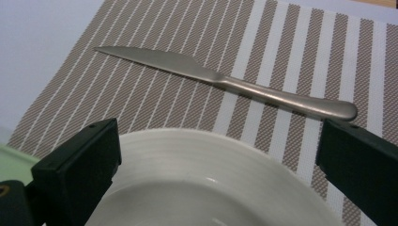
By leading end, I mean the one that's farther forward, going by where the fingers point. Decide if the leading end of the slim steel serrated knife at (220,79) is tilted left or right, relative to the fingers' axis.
Left

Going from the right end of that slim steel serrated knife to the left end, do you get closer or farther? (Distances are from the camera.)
Farther

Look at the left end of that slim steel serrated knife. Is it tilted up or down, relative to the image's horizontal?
Up

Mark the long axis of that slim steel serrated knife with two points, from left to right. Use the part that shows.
(96,40) and (353,121)

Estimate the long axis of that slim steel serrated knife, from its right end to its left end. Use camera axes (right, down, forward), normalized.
[-0.92, -0.33, 0.19]

